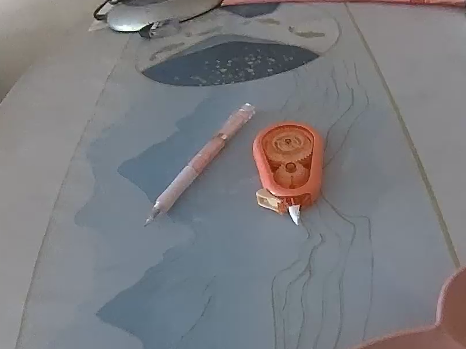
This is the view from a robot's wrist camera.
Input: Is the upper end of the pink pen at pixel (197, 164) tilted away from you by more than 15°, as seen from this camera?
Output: Yes.
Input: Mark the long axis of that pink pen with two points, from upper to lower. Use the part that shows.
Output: (252, 105) and (145, 225)
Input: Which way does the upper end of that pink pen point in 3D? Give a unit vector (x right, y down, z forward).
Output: x=0.53, y=-0.65, z=0.55
